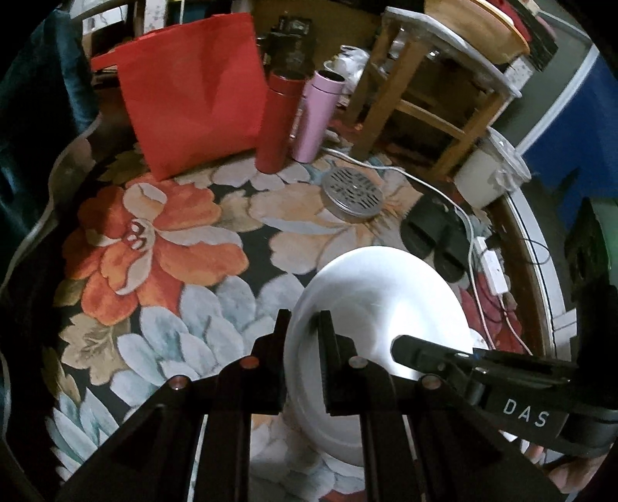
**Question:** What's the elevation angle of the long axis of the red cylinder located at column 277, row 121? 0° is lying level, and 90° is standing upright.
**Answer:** 88 degrees

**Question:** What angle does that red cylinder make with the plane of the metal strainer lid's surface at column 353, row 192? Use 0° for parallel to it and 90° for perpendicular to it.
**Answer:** 88 degrees

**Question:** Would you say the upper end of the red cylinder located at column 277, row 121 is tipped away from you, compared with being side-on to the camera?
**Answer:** no

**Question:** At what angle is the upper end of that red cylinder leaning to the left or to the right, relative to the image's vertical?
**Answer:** right by 11 degrees

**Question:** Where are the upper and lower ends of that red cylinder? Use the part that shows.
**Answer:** column 288, row 69 and column 268, row 174

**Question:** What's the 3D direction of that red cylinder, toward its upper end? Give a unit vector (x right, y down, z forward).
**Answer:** [0.23, -0.47, -0.85]

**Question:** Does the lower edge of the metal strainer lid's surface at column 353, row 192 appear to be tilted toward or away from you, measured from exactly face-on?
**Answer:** toward

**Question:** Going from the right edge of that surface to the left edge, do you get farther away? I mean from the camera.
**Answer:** no

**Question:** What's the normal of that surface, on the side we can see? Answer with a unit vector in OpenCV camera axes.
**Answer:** [0.26, -0.48, -0.84]

